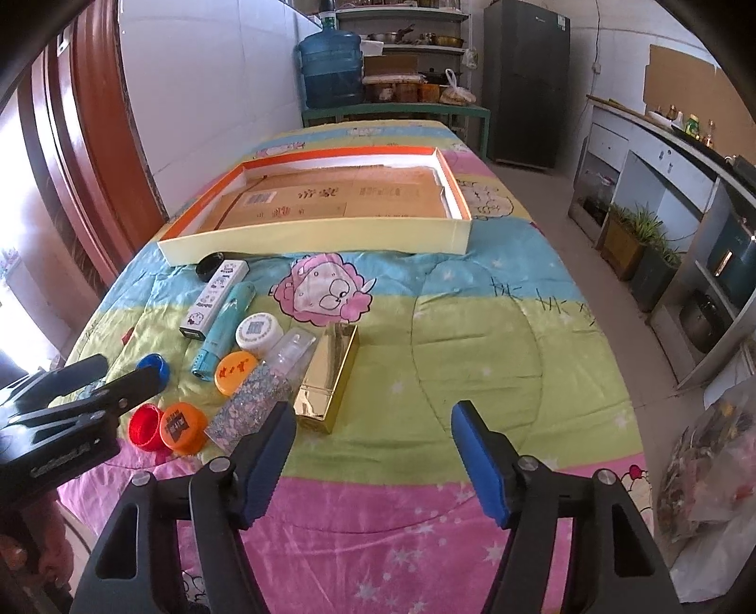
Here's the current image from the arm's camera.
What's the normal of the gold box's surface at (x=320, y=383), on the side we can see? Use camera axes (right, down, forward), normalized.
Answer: [-0.03, -0.69, -0.72]
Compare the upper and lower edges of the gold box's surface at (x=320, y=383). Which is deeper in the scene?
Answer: upper
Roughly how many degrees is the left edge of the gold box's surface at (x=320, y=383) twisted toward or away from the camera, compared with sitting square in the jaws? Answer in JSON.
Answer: {"direction": "away", "degrees": 2}
